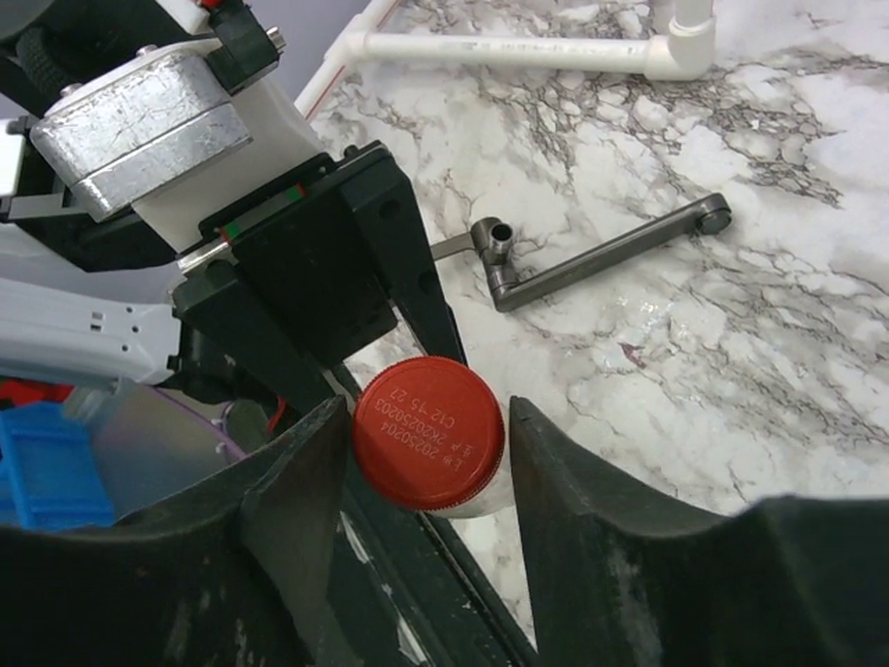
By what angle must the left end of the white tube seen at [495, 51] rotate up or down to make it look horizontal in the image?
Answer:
turn it down by 3°
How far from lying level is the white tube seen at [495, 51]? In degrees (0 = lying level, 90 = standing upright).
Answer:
6°
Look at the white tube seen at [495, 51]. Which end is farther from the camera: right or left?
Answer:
the left end
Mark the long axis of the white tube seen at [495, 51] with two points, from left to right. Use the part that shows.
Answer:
[348, 45] and [646, 59]
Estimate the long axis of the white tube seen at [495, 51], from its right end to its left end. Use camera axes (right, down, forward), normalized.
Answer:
[-0.83, -0.28, 0.48]
